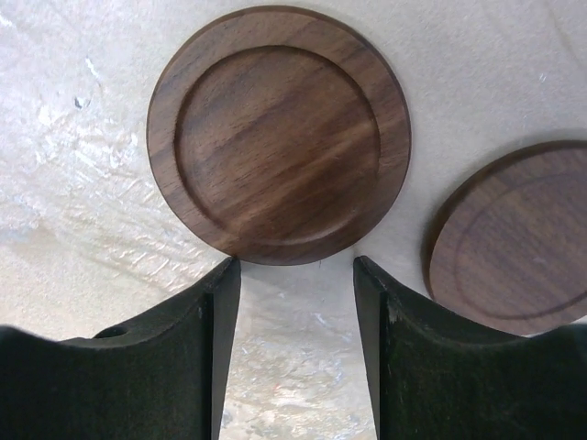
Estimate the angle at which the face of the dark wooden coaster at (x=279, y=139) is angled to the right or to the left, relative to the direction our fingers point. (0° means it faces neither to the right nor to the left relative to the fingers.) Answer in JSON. {"direction": "left", "degrees": 1}
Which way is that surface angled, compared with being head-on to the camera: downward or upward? Down.
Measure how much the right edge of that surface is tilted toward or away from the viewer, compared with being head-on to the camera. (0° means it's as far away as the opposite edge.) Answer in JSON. {"direction": "toward", "degrees": 4}
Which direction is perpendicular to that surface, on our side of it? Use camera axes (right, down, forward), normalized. (-0.03, 0.48, -0.88)
